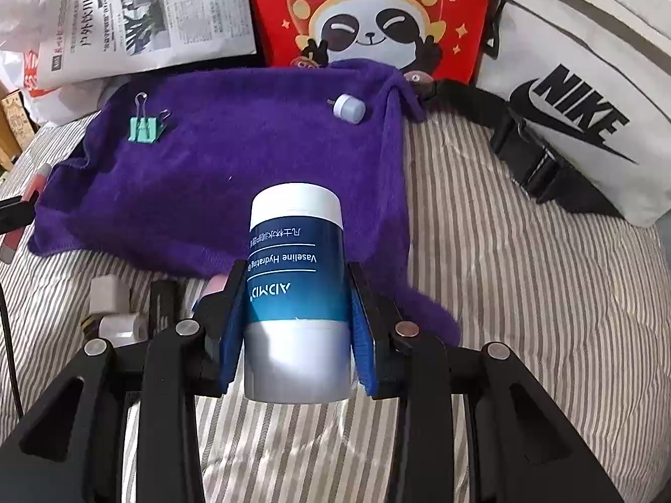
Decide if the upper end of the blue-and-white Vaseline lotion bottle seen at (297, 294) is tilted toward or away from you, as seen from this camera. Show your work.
Ends: upper (295, 183); lower (299, 403)
Axis, lower to upper (right, down, forward): x=-0.07, y=-0.95, z=0.29
Result: Away
